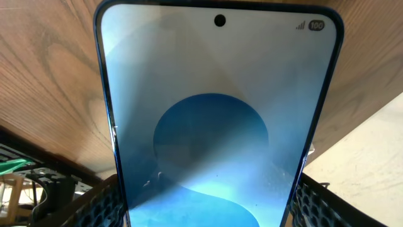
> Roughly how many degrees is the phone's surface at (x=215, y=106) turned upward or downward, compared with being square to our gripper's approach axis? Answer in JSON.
{"direction": "up", "degrees": 3}
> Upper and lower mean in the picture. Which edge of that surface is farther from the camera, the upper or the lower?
lower
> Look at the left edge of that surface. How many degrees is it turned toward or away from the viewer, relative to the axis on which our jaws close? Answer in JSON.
{"direction": "away", "degrees": 1}
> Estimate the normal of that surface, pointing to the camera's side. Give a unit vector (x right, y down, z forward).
(-0.04, 0.39, -0.92)
